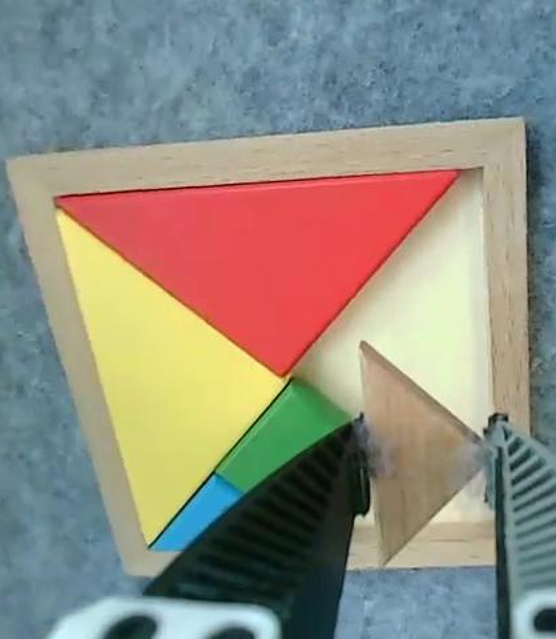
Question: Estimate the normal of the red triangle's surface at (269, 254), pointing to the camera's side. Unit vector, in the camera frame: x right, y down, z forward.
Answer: x=-0.29, y=0.37, z=-0.88

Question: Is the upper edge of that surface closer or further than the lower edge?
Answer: closer

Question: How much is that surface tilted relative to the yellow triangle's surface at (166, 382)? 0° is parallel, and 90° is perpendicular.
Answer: 2 degrees

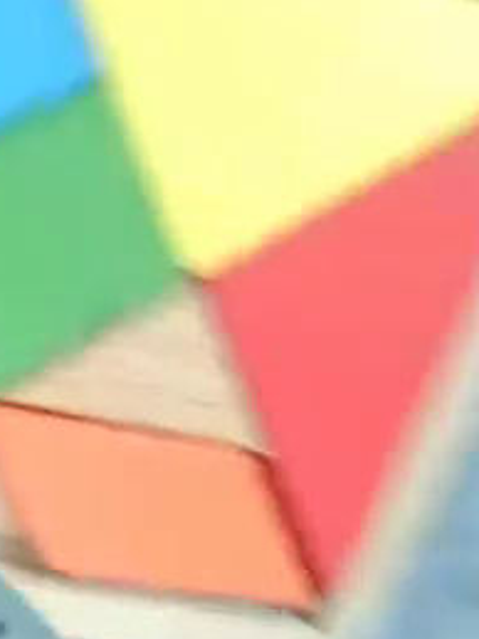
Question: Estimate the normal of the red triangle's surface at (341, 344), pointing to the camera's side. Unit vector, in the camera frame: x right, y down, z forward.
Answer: x=0.58, y=0.30, z=-0.76

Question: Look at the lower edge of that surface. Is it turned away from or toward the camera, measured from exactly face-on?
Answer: away

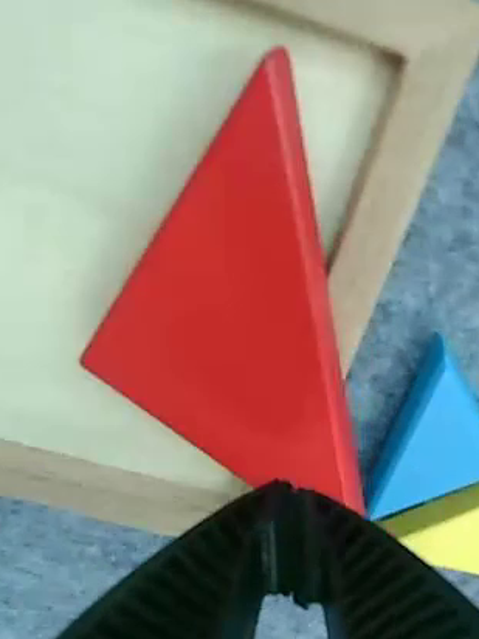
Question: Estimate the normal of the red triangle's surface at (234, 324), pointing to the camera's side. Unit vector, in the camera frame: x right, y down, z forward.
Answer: x=-0.25, y=0.44, z=-0.86

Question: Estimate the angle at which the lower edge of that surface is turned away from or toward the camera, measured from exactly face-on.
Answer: 28 degrees away

